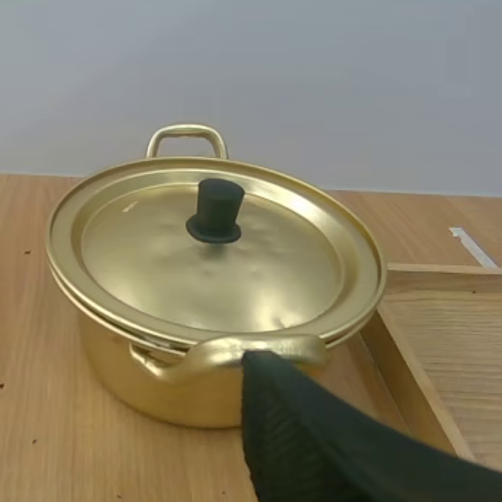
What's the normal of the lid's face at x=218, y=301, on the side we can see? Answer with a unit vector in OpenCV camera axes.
(0.16, -0.81, -0.56)
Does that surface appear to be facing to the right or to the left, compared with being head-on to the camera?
Right.
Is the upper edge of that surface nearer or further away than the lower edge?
Further away.
